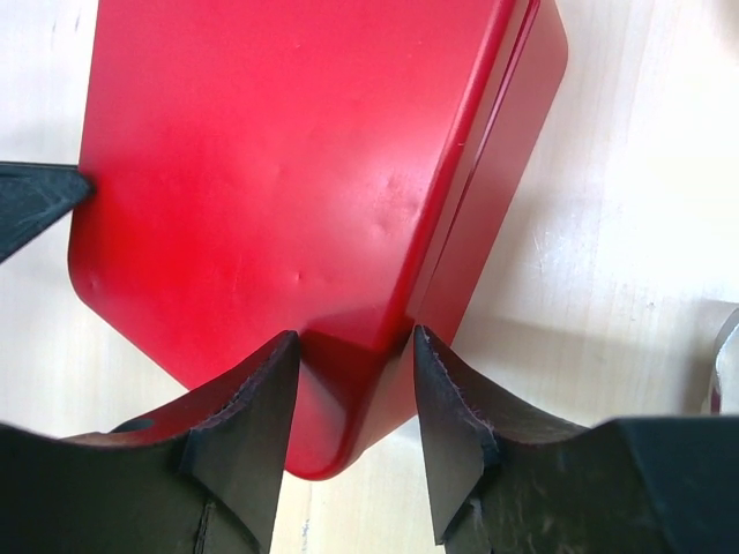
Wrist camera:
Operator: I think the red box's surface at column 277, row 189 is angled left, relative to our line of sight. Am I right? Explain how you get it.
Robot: Normal (right, down, forward): x=-0.52, y=0.06, z=-0.86
Result: Yes
